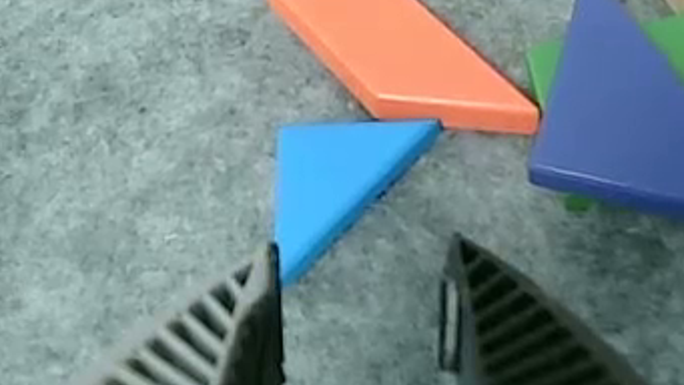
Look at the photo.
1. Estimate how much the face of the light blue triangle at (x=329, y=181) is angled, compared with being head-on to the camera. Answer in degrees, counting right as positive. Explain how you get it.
Normal (right, down, forward): [-0.21, -0.37, -0.90]
Result: -14
